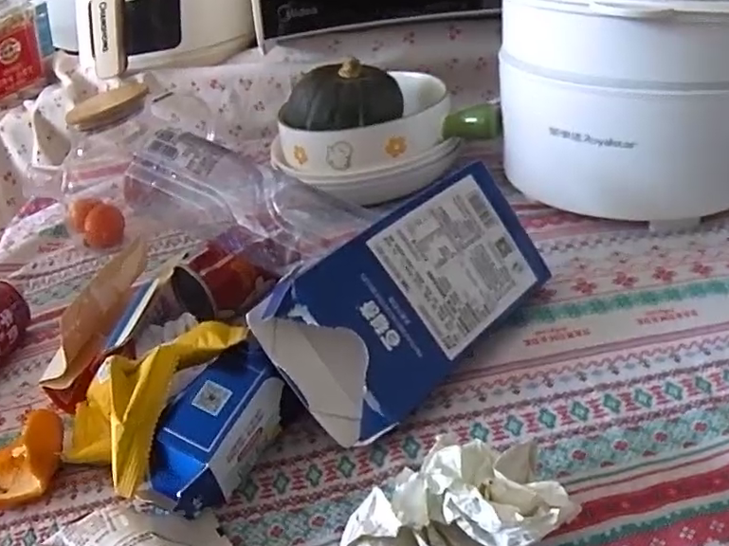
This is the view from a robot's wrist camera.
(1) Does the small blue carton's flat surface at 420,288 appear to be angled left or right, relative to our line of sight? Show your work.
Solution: Normal (right, down, forward): (0.41, -0.36, -0.83)
Result: right
